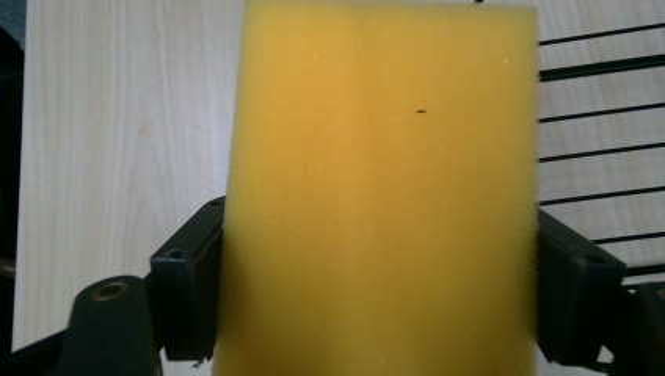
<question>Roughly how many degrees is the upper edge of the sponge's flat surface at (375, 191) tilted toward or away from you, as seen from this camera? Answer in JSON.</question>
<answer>{"direction": "away", "degrees": 2}</answer>
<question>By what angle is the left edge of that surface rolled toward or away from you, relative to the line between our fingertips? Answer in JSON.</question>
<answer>{"direction": "away", "degrees": 1}</answer>
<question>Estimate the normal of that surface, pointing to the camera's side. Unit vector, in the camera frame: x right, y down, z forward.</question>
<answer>x=-0.01, y=-0.05, z=-1.00</answer>
